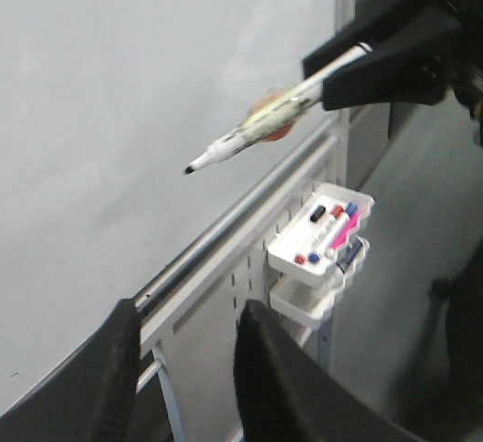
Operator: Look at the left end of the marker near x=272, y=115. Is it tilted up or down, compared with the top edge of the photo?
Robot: down
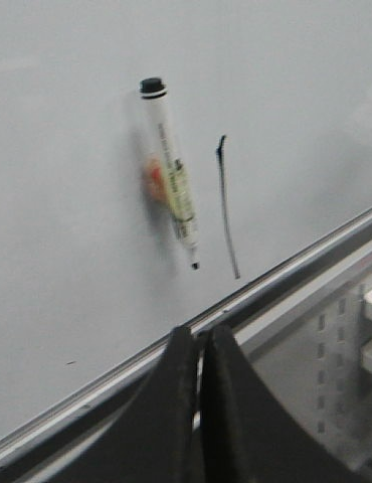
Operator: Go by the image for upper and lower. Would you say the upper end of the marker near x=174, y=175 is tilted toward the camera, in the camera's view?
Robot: yes
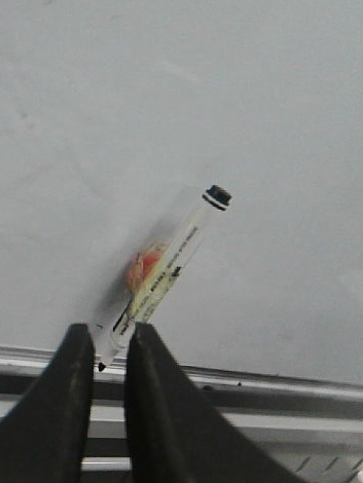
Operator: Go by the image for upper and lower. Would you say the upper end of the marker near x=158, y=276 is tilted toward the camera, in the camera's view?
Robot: yes
